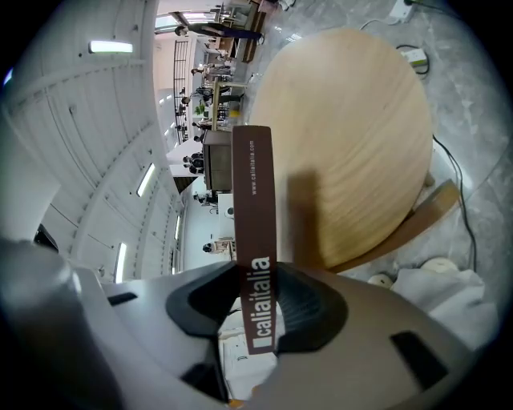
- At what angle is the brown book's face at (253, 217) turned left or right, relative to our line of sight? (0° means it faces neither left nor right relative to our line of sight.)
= Right by 6°
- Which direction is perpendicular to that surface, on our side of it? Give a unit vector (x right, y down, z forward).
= x=0.12, y=-0.01, z=-0.99
